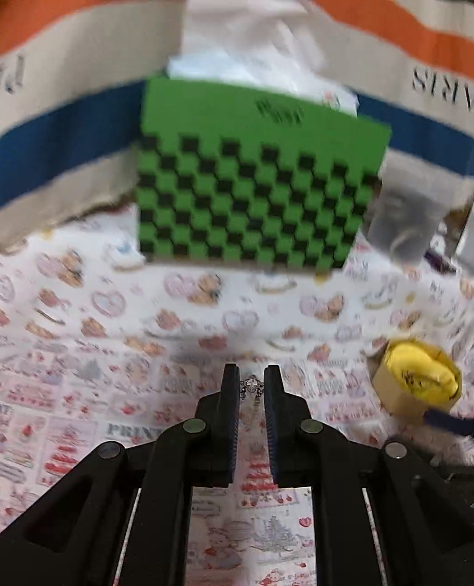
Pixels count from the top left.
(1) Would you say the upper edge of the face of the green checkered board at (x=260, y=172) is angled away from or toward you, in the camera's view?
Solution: toward
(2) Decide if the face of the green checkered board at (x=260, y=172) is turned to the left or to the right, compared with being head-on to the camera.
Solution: right
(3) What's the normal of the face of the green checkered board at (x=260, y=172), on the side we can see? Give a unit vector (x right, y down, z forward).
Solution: x=0.10, y=0.61, z=-0.78
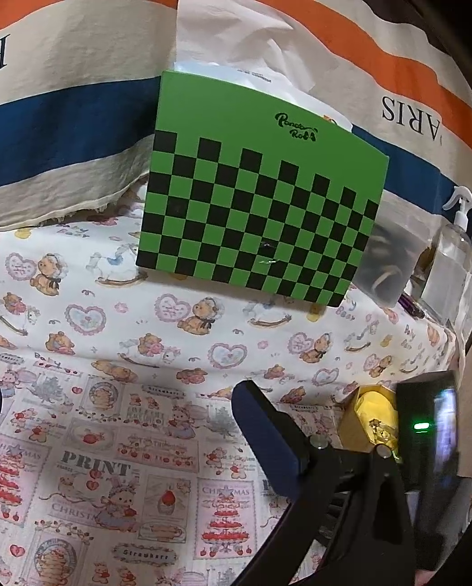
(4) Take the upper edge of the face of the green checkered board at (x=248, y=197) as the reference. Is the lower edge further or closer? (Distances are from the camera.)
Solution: further
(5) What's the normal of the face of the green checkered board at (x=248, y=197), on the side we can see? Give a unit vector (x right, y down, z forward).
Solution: x=0.20, y=0.52, z=-0.83
